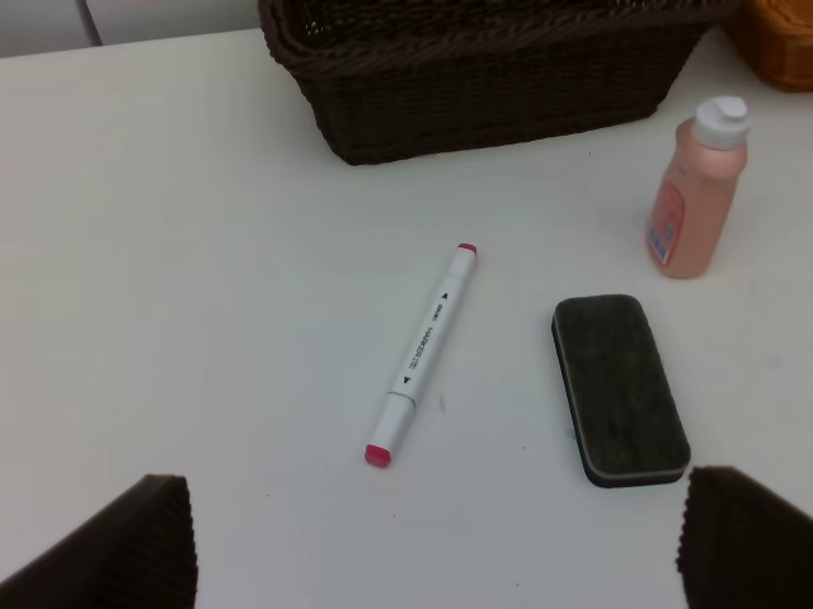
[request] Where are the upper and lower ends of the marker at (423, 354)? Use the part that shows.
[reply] (470, 245) and (374, 465)
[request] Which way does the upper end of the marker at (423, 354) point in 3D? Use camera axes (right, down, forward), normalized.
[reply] x=0.36, y=-0.75, z=0.55
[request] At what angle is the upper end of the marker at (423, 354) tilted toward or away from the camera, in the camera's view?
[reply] Away by 32°.
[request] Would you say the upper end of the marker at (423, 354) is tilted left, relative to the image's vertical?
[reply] No.
